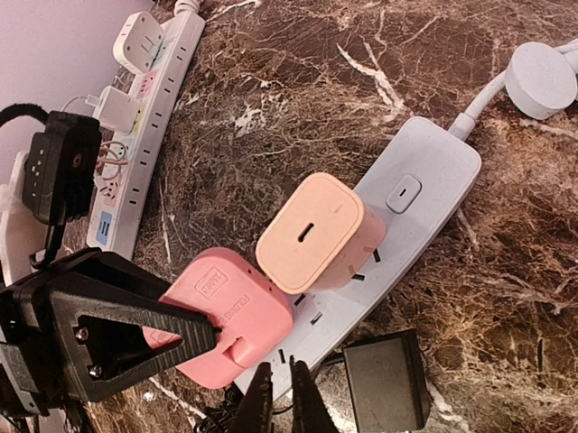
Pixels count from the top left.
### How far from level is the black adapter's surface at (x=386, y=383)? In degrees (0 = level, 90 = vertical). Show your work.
Normal (right, down, forward): [-0.53, -0.19, -0.82]
Up: [-0.54, -0.18, -0.82]
Result: 0 degrees

